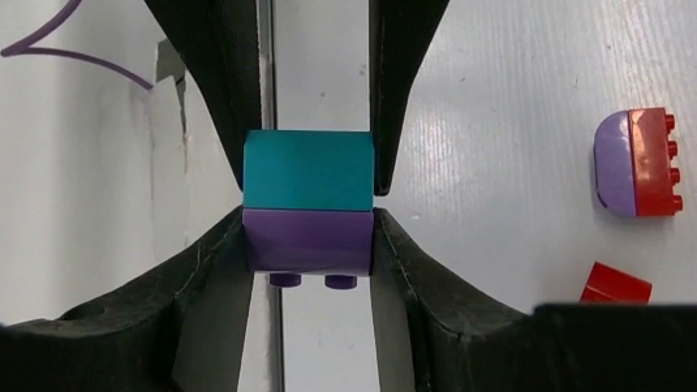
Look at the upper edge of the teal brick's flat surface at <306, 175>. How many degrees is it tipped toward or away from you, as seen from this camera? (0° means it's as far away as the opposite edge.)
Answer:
0°
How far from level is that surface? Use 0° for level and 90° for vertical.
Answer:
26°
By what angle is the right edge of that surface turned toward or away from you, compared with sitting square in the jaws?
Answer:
toward me by 2°
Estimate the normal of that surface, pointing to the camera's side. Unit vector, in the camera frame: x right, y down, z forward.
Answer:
(-0.01, 0.04, -1.00)
